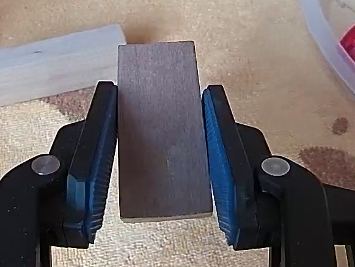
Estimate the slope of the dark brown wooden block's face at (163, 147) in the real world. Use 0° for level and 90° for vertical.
19°
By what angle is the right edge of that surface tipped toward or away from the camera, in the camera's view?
toward the camera by 2°
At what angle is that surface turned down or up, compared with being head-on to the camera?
up by 7°
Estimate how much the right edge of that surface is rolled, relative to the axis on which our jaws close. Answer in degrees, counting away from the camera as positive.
-3
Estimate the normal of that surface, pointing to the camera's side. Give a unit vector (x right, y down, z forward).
x=0.01, y=-0.16, z=-0.99
